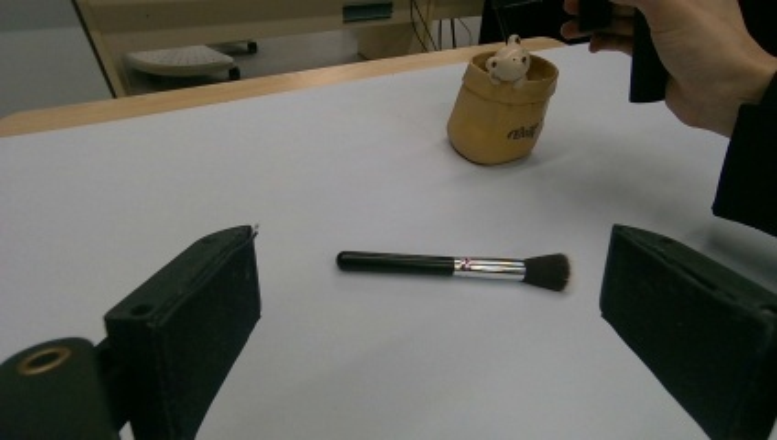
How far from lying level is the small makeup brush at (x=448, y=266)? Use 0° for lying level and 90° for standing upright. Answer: 2°
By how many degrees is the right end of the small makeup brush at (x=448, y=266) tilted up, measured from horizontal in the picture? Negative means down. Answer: -3
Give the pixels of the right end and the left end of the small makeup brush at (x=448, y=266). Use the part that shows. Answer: (x=569, y=272) and (x=337, y=260)
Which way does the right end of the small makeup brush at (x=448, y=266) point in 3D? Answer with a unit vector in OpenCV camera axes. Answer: x=1.00, y=0.05, z=0.00
